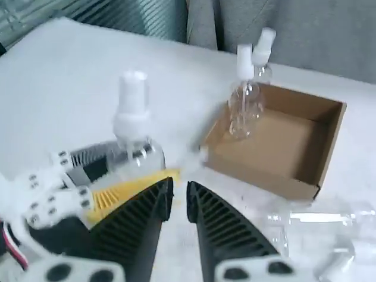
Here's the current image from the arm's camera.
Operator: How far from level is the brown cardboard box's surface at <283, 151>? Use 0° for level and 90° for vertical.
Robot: 1 deg
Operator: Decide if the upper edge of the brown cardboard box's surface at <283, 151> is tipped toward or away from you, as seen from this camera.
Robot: away
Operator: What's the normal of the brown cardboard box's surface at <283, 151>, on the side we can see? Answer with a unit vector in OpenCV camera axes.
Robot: (-0.10, -0.61, -0.78)
